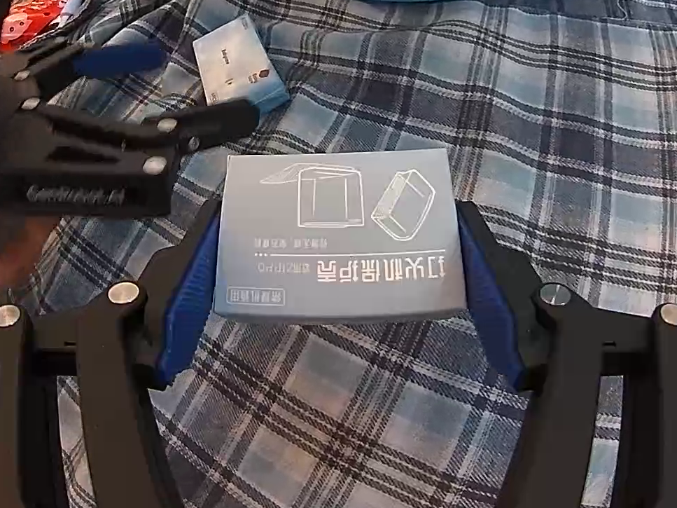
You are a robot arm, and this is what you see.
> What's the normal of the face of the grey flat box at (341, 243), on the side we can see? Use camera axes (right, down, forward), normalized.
(0.00, -0.24, -0.97)
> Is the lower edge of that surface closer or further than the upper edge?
Closer
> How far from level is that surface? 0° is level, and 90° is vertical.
15 deg
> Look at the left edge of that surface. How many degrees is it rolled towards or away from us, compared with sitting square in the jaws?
0 deg
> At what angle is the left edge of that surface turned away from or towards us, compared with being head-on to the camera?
1 deg towards us
